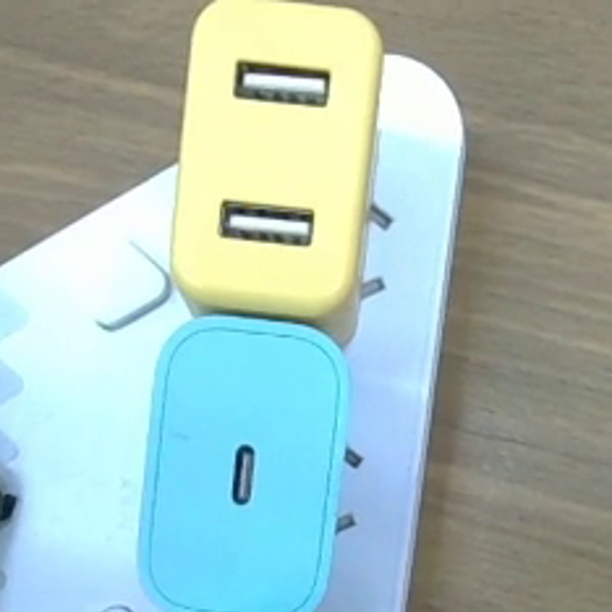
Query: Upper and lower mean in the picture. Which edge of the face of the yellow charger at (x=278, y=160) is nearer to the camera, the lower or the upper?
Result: lower
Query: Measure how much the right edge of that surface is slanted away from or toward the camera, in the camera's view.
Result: toward by 4 deg
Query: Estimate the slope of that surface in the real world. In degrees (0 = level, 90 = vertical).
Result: 11 deg
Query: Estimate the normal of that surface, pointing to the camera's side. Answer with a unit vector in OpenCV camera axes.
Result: (-0.04, -0.17, -0.98)
